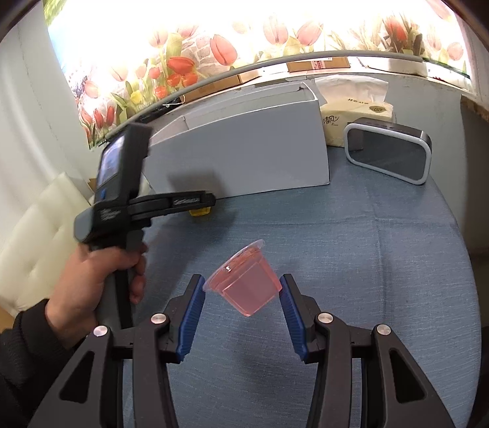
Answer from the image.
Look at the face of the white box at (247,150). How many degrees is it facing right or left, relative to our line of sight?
Left by 9°.
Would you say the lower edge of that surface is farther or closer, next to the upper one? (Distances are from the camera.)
Farther.
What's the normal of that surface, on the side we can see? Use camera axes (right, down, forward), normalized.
x=-0.16, y=0.67, z=-0.72
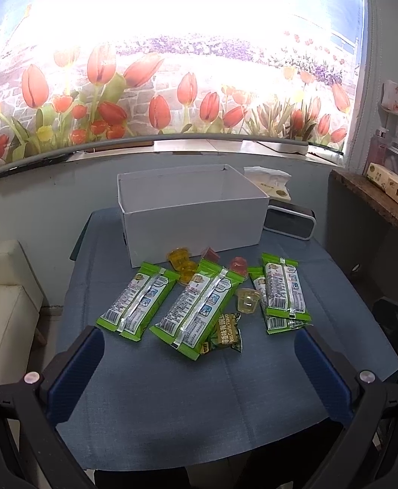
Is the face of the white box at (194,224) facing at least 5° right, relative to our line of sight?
Yes.
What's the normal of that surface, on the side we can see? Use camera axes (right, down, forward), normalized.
x=0.34, y=0.58, z=-0.74
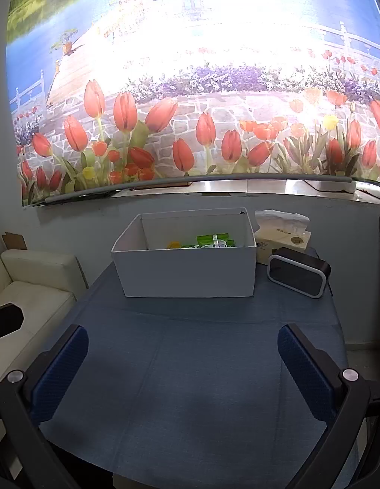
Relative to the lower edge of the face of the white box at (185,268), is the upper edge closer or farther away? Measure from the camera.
Closer.
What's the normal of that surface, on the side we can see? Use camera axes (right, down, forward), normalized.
x=-0.09, y=0.48, z=-0.87
